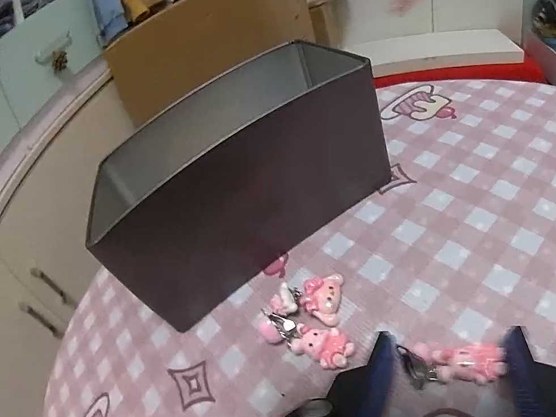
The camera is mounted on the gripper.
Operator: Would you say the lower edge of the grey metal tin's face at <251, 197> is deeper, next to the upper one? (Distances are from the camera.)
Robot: Yes.
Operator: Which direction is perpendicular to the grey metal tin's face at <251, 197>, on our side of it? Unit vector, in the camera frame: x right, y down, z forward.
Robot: x=0.38, y=0.47, z=-0.79
